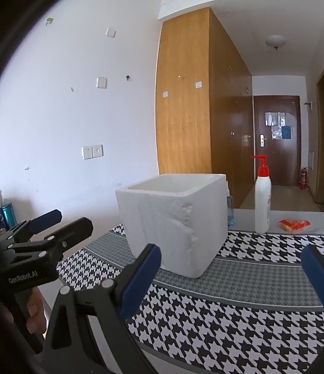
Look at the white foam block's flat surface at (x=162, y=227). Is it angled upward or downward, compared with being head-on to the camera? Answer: Down.
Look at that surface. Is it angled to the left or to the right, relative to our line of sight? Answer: Left.
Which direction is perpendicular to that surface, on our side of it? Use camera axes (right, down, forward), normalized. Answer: x=-0.63, y=0.25, z=-0.74
